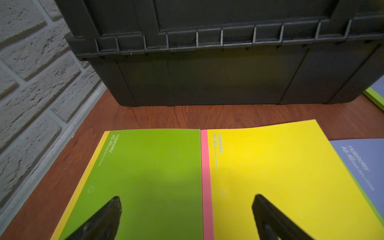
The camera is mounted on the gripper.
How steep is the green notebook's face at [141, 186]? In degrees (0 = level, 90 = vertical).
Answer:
2 degrees
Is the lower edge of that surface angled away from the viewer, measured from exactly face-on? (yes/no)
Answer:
no
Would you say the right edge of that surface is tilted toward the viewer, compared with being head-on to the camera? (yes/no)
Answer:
yes
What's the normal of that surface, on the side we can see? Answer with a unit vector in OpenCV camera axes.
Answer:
[-0.12, -0.66, -0.74]
